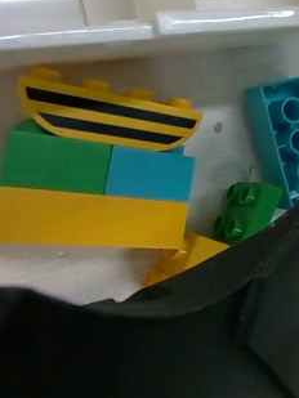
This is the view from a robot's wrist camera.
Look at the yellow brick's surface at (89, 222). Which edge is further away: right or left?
Right
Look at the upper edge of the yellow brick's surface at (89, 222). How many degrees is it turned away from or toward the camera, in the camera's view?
Toward by 5°
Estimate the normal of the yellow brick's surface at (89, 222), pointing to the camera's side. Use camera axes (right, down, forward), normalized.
x=0.27, y=0.05, z=-0.96
